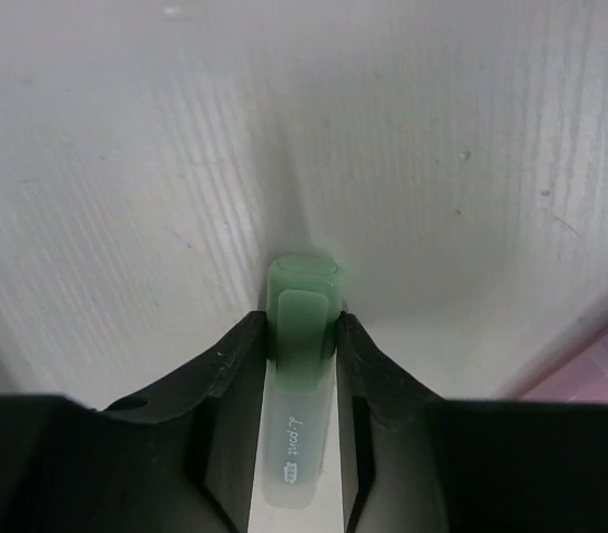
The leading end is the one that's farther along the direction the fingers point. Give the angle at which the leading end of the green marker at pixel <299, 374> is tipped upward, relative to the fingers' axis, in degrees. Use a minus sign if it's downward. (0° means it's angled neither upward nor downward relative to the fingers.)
68

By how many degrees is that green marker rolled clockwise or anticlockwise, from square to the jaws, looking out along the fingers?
Clockwise by 3°

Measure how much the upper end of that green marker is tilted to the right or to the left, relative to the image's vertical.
To the right by 2°

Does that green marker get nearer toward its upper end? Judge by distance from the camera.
Yes

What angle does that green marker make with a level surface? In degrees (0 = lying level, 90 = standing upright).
0°

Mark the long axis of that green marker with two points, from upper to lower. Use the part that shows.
<304, 255> and <294, 508>

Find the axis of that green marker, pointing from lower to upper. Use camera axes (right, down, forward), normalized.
[0.04, -0.89, -0.46]

